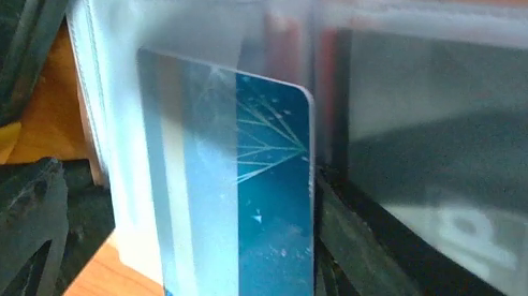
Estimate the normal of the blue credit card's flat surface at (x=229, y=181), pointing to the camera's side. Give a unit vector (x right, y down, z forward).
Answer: (-0.58, 0.37, -0.73)
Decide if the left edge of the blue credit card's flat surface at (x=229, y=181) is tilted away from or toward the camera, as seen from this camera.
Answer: away
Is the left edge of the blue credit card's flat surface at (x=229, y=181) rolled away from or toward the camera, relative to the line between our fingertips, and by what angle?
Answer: away by 44°
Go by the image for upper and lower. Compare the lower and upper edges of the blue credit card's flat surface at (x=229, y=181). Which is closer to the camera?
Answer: upper
